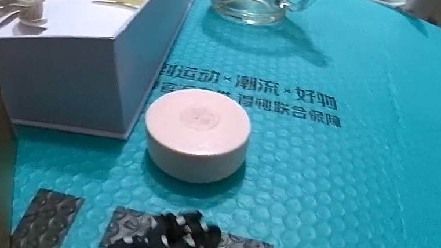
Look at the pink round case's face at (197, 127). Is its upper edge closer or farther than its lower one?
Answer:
Farther.
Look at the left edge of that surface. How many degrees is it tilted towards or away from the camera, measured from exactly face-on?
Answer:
Towards by 5°.
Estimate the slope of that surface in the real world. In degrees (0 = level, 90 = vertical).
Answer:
1°.
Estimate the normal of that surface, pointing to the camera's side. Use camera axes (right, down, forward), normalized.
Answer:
x=0.10, y=-0.75, z=-0.65
